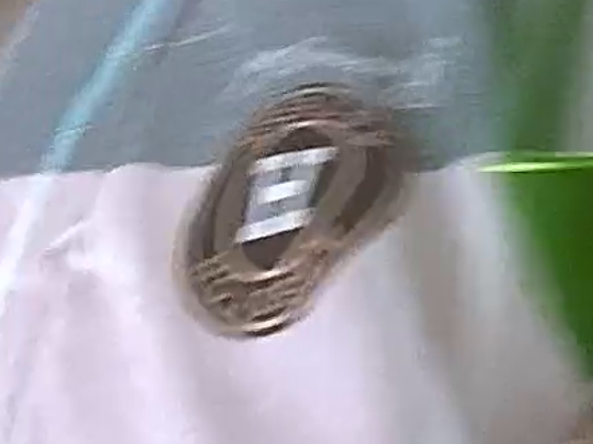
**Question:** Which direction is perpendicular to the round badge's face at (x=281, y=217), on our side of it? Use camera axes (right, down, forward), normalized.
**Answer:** (-0.49, -0.57, -0.67)

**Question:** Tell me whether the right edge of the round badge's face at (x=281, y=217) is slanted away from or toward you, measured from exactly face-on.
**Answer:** toward me

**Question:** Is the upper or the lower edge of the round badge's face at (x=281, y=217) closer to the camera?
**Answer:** the lower edge

